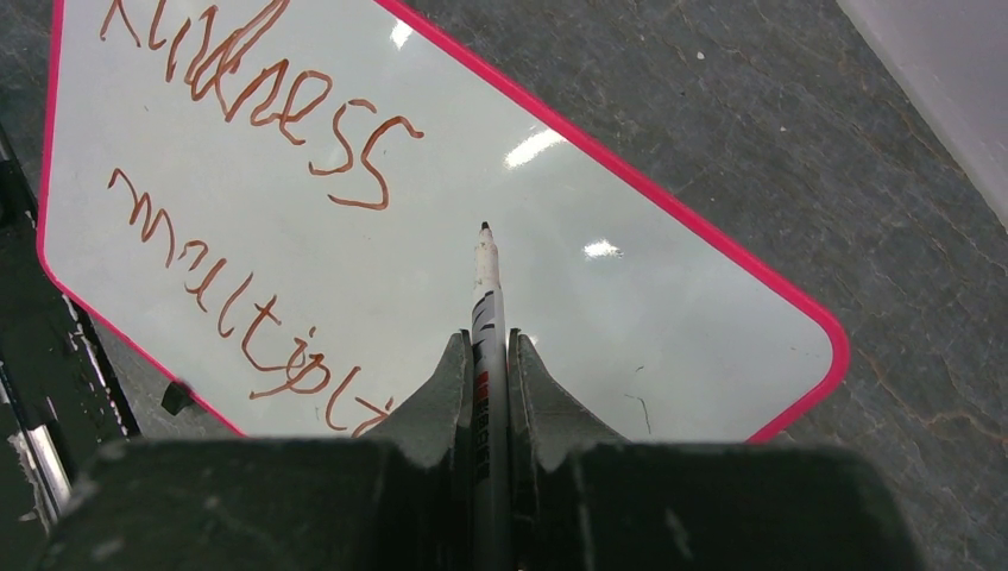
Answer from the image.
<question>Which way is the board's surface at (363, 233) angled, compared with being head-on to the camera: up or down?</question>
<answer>down</answer>
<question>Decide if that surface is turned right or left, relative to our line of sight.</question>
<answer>left</answer>
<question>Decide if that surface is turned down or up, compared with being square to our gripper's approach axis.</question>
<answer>up</answer>
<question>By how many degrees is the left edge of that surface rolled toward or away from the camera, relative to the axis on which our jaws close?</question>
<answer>away by 20 degrees</answer>
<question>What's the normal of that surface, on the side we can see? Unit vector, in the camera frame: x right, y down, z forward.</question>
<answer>(-0.34, 0.34, -0.88)</answer>
